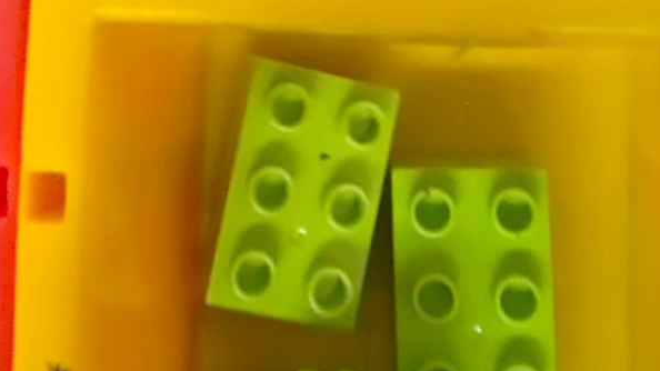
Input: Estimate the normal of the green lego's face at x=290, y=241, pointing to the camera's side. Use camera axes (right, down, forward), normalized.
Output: x=0.16, y=0.21, z=-0.96
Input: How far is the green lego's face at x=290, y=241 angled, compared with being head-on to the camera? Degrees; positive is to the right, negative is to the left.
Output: 7
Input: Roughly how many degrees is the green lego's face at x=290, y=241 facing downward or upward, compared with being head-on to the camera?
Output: Down by 16 degrees
